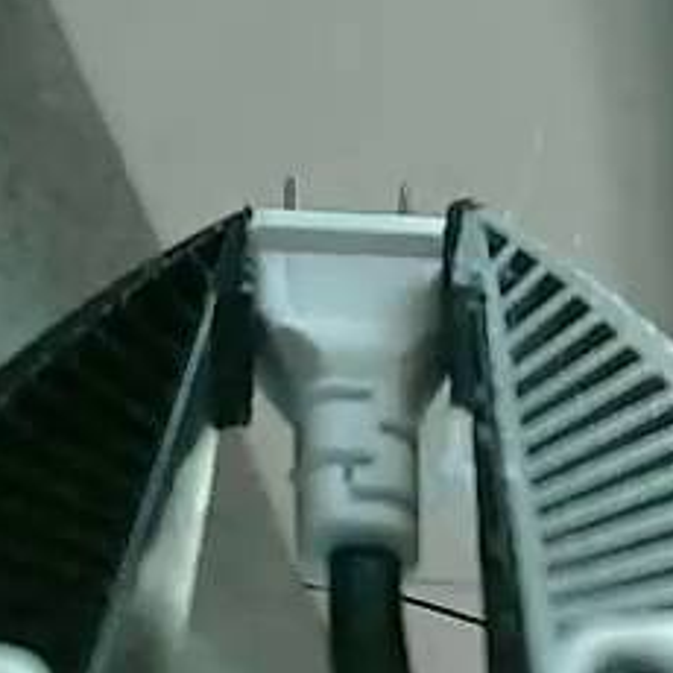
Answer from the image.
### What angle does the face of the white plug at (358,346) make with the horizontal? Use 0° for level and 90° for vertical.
69 degrees.

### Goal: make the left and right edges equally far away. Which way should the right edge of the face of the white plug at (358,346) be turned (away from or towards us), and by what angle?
Turn it 7 degrees towards us.

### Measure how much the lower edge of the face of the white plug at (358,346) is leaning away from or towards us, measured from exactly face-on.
32 degrees towards us.

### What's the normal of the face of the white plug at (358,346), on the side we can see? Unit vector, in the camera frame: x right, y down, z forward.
[0.09, -0.53, -0.85]

